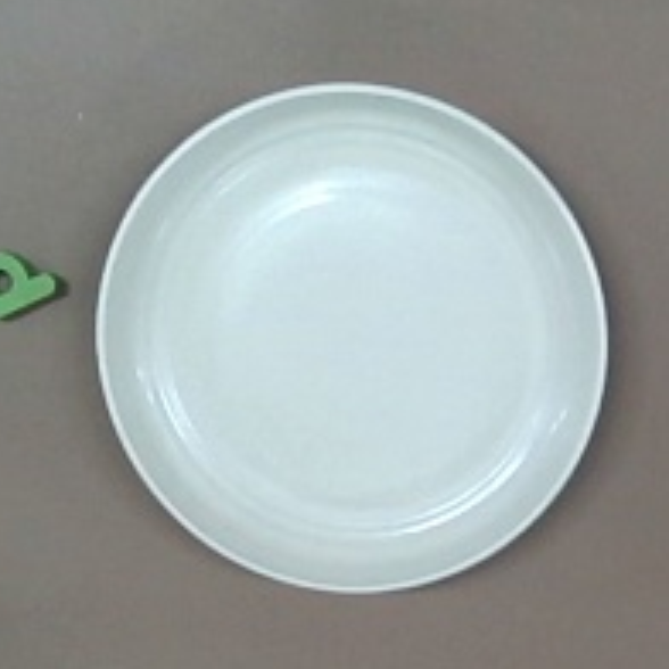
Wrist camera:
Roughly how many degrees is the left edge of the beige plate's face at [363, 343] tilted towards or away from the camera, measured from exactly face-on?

5 degrees away from the camera

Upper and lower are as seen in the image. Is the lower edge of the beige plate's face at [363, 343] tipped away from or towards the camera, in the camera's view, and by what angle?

6 degrees away from the camera

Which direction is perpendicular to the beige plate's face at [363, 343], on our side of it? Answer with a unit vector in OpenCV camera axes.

[-0.11, 0.10, -0.99]

